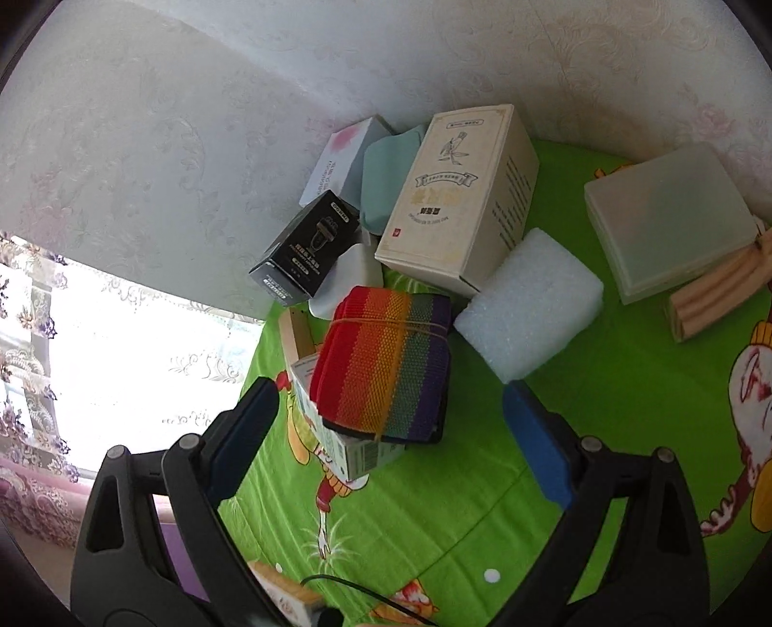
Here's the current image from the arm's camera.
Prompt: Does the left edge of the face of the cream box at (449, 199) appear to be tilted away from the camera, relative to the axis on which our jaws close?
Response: yep

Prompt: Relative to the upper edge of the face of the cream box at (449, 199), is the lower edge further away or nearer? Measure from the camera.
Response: nearer

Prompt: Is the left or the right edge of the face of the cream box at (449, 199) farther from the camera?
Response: left

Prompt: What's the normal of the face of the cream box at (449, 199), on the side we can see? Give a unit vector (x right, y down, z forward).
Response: (-0.62, -0.22, -0.75)

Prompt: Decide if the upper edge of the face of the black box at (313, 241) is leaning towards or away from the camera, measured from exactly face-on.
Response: away

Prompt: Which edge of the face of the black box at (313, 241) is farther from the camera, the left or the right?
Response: right

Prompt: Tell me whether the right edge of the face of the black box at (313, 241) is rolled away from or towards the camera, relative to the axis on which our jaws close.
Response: away

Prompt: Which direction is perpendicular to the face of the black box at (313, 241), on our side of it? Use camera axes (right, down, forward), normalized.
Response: (0.72, -0.15, -0.68)

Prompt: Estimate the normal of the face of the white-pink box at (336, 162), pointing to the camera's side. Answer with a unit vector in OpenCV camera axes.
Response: (-0.63, -0.23, -0.74)

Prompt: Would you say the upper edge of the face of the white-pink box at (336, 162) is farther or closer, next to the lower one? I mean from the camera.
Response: farther

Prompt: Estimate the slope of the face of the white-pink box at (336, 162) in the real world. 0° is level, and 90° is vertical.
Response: 1°

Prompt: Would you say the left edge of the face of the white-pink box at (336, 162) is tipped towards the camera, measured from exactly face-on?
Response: nope

